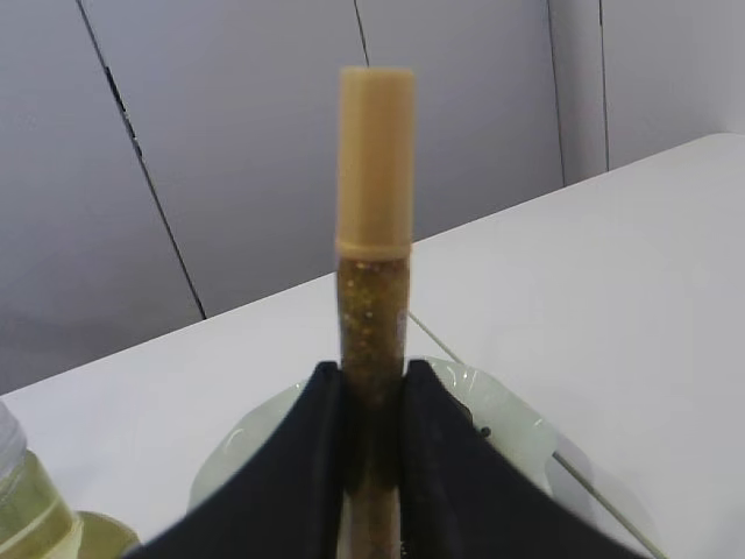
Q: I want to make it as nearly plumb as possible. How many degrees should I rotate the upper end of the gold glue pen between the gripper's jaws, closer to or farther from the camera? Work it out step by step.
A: Ends: upper [374, 68]; lower [372, 558]
Axis, lower to upper (right, down, forward): [0.00, -0.95, -0.32]
Up: [-0.21, -0.88, -0.43]
Result: turn it 6 degrees closer to the camera
